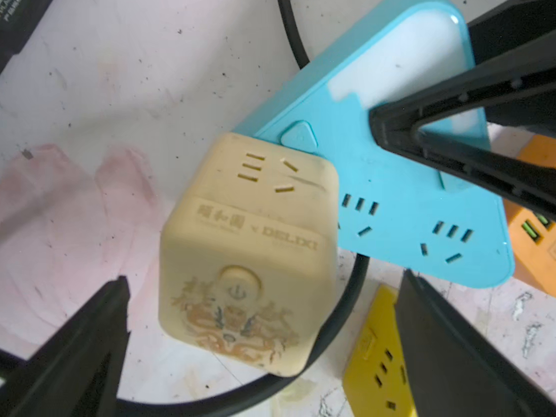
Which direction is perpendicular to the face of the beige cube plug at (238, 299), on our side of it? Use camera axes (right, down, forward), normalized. (-0.14, 0.54, -0.83)
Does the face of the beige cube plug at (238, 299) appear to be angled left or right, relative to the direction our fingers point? left
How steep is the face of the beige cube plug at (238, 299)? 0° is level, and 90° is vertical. 26 degrees
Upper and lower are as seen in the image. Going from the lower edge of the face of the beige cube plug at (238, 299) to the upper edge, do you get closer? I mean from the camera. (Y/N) Y
